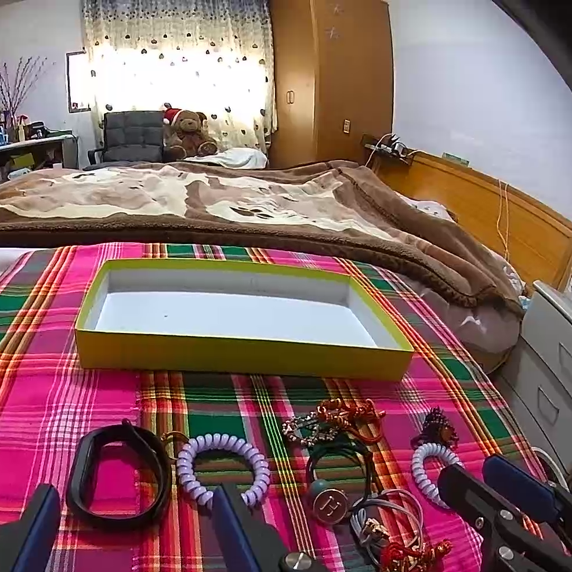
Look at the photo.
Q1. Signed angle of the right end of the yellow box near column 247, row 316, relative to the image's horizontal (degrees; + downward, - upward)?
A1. 6

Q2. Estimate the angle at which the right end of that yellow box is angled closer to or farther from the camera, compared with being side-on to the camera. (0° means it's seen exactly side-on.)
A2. 10 deg farther from the camera.

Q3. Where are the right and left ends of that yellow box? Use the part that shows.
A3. column 413, row 342 and column 76, row 305

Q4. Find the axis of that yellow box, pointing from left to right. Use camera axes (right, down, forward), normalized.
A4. [0.97, 0.10, 0.23]

